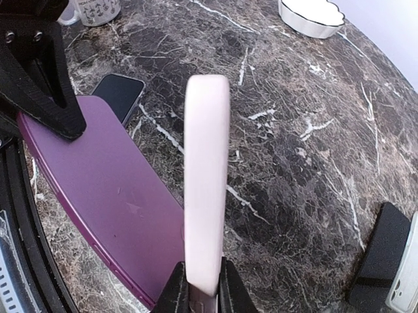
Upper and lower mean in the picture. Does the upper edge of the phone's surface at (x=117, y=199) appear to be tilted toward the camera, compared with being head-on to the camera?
no
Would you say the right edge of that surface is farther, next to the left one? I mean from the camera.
yes
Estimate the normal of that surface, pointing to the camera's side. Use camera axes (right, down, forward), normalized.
x=0.74, y=-0.56, z=-0.38
